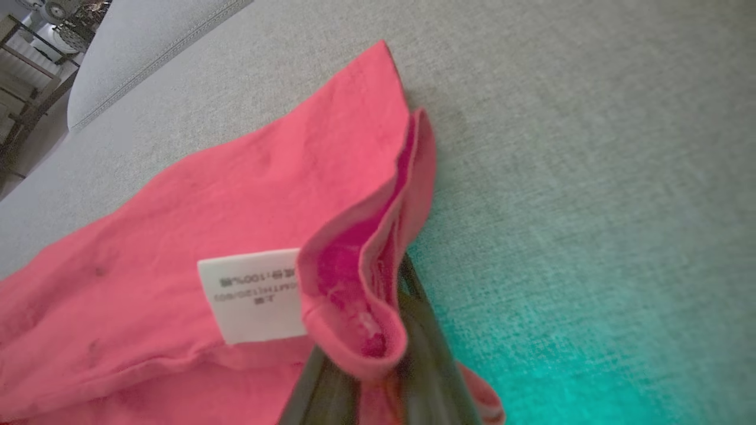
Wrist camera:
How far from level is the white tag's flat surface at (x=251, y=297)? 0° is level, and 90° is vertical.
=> 54°.
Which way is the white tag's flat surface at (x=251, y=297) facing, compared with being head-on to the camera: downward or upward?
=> Down.
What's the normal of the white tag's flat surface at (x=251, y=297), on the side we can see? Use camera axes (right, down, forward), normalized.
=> [0.18, 0.32, -0.93]
